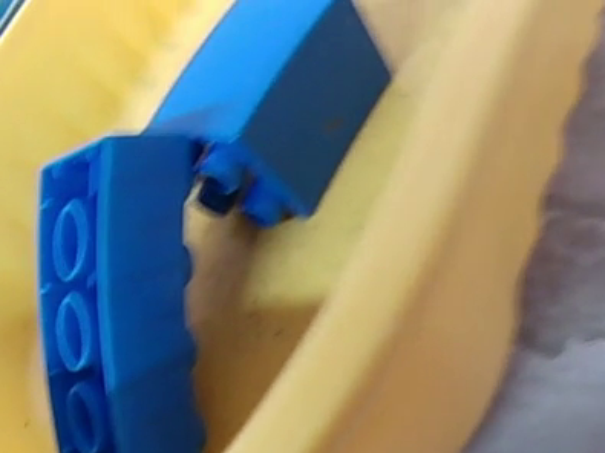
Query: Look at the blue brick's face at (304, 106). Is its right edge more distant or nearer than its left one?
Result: More distant
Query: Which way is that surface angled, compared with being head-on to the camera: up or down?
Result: Down
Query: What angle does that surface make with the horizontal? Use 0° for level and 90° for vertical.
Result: 88°
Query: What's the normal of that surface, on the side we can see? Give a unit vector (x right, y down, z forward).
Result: (0.77, 0.19, -0.61)
